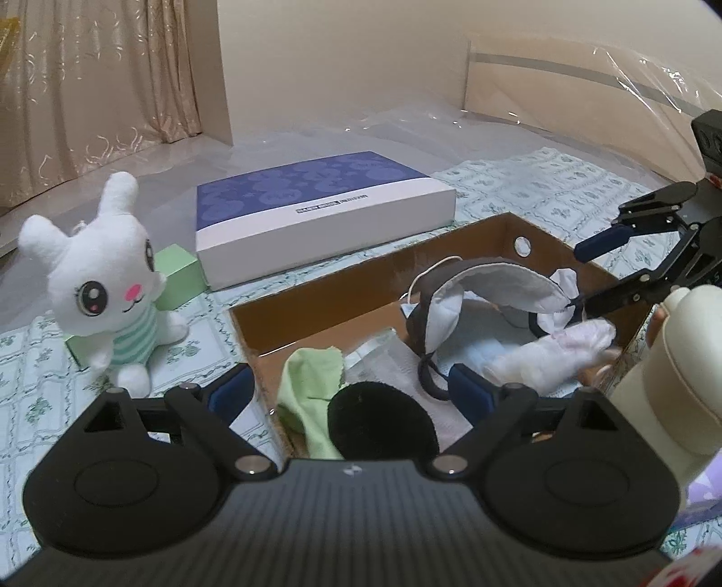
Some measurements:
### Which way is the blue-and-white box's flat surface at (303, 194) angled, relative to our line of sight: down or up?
Up

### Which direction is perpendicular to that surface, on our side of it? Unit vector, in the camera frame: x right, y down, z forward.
(-0.03, -0.78, -0.62)

